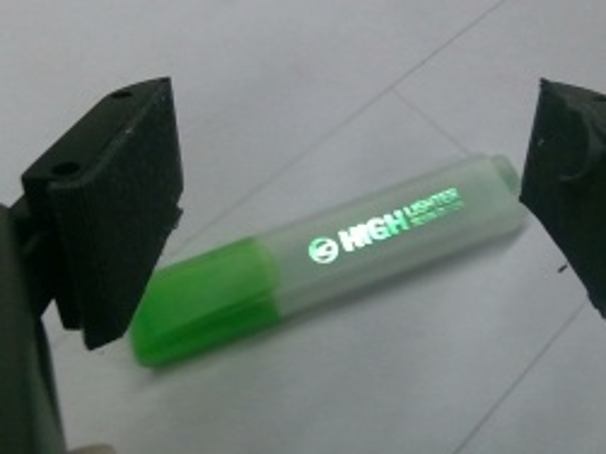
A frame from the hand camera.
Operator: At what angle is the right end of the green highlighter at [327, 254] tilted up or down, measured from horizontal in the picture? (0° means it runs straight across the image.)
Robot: 21 degrees up
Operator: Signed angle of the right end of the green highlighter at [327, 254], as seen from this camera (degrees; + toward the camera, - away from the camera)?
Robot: -5
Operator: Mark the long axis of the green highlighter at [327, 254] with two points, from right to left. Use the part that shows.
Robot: [519, 178] and [129, 332]
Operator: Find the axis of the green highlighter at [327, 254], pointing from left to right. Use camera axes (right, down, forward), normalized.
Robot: [0.93, -0.35, 0.05]
